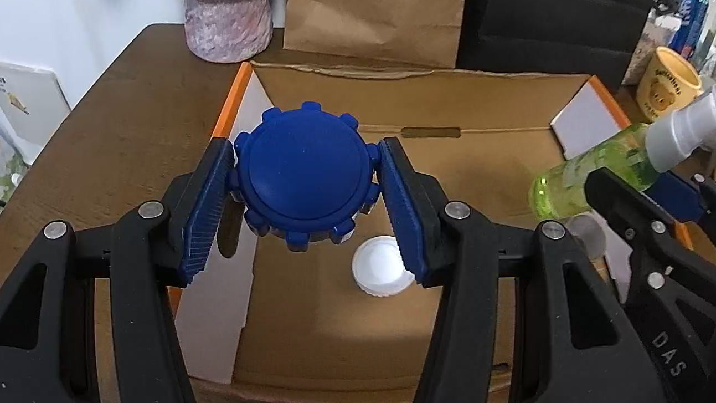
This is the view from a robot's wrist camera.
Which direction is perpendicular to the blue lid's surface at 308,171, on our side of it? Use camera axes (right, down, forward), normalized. (0.15, -0.21, -0.96)
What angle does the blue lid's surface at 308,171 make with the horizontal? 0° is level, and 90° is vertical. 20 degrees
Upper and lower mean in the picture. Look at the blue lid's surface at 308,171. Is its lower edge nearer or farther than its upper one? nearer
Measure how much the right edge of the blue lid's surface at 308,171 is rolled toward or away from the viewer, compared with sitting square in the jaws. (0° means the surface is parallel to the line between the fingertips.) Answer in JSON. {"direction": "none", "degrees": 0}
